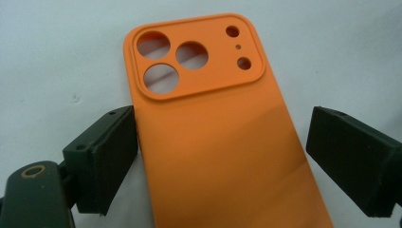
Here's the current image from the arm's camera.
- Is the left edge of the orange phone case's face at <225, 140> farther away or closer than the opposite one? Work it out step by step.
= Normal (right, down, forward): [0.10, -0.27, -0.96]
Result: Closer.
